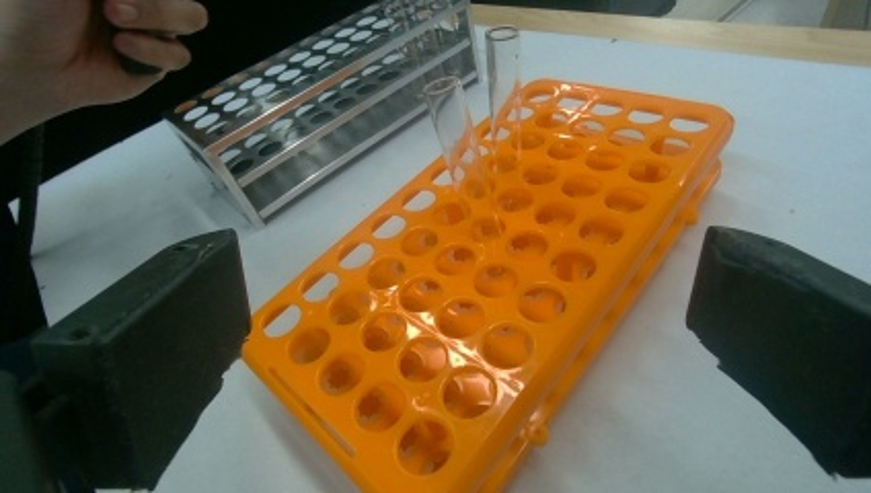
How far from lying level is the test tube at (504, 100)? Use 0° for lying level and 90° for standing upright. 77 deg
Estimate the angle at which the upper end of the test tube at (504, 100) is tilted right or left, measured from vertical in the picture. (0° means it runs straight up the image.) 0 deg
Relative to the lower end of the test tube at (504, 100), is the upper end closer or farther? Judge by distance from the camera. Closer
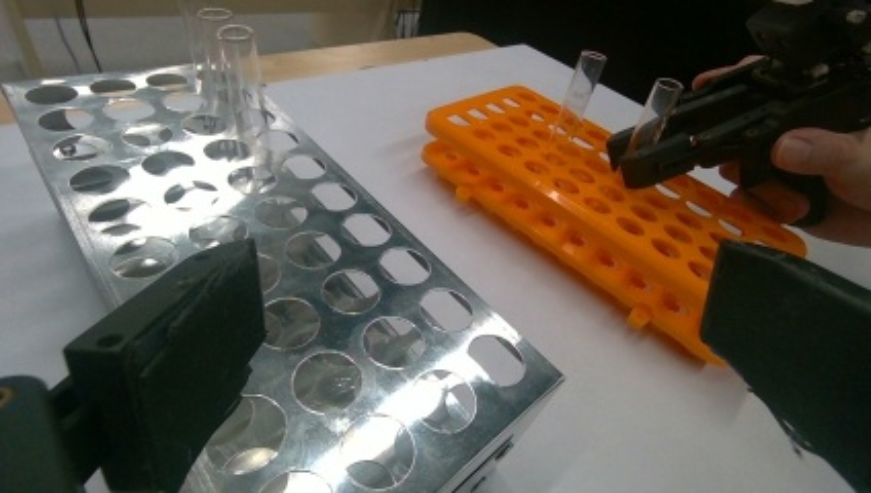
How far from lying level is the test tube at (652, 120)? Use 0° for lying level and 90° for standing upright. 82 deg
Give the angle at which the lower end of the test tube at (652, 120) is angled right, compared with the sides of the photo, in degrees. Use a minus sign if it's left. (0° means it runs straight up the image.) -30
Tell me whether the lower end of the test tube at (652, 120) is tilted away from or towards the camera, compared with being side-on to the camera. Away from the camera
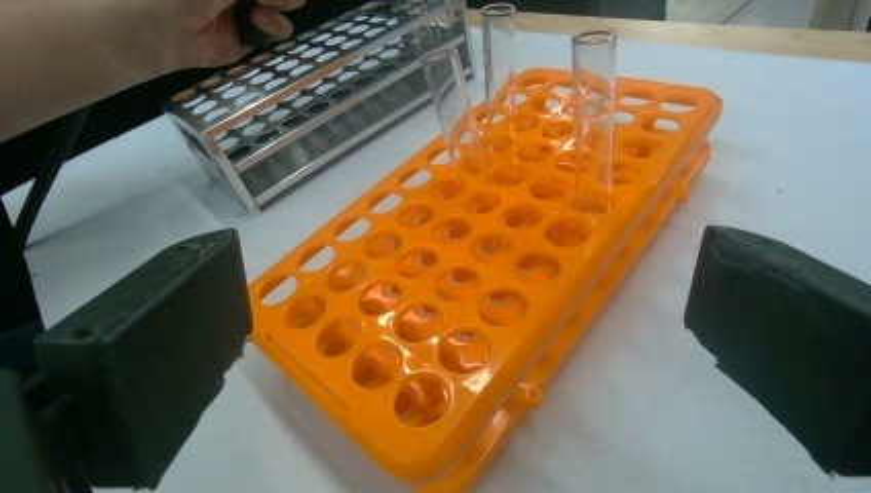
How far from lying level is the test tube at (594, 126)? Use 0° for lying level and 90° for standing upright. 84 deg
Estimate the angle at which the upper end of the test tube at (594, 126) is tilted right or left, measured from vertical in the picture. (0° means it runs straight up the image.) 1 deg right
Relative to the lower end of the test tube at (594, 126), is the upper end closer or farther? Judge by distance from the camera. Closer
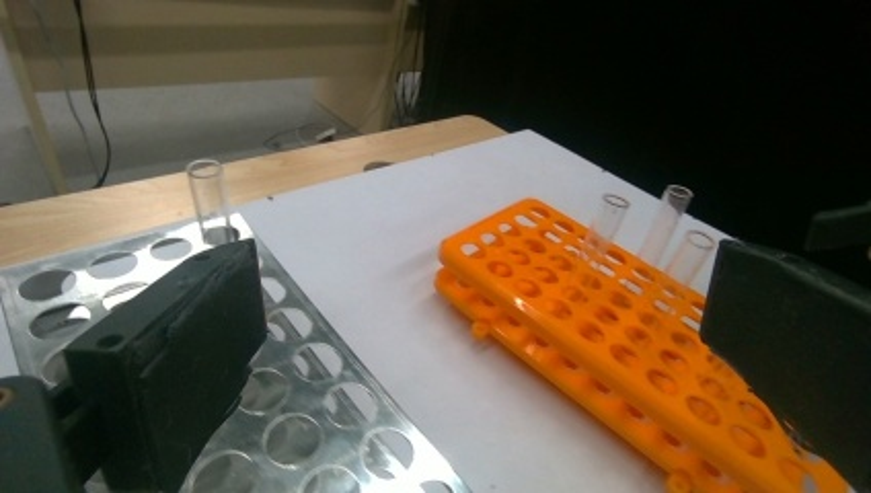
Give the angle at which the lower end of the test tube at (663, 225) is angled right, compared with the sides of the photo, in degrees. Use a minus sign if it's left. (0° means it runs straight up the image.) -25
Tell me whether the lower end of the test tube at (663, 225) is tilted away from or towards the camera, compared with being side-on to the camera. Away from the camera
